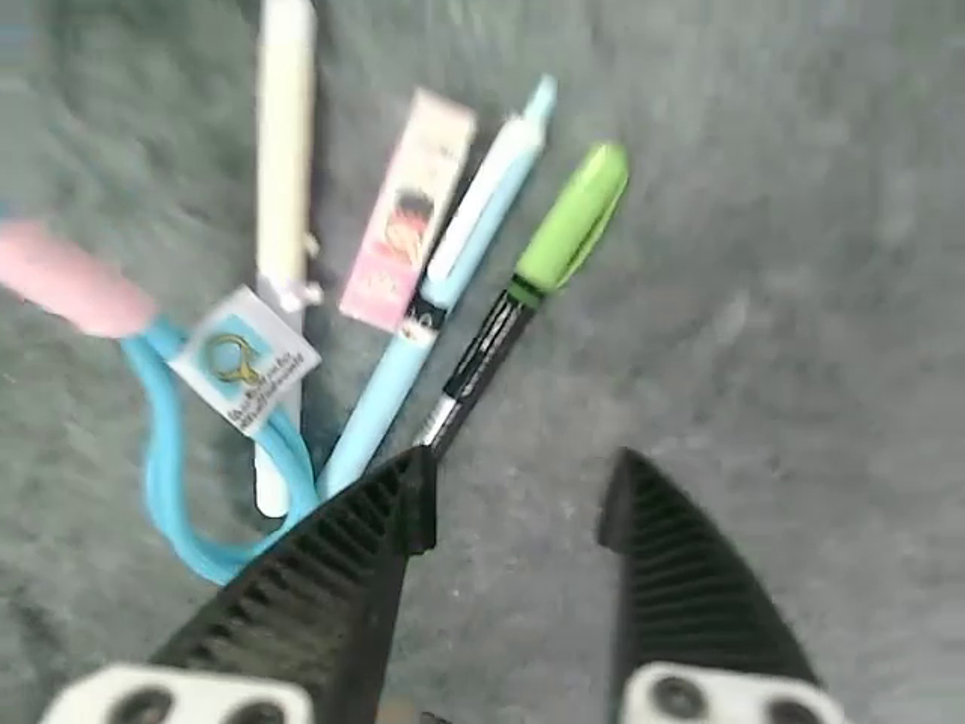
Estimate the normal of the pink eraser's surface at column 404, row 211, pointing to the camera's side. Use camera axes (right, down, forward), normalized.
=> x=0.04, y=0.20, z=-0.98
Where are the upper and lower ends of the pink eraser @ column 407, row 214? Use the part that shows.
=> column 450, row 101 and column 365, row 321
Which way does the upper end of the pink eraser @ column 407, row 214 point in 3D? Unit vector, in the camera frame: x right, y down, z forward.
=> x=0.38, y=-0.91, z=-0.17
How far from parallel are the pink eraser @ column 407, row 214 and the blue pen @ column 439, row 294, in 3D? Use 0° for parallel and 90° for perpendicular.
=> 6°
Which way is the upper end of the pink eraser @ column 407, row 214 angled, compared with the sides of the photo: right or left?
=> right
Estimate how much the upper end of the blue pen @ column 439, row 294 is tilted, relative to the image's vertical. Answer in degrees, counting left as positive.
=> -28
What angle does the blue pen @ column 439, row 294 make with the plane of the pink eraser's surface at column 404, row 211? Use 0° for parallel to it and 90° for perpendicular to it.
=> 1°
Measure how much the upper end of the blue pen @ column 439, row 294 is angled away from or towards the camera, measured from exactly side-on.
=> towards by 5°
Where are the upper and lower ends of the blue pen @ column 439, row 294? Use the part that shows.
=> column 553, row 79 and column 328, row 501
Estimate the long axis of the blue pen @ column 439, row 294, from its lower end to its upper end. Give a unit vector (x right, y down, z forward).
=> x=0.48, y=-0.87, z=-0.14
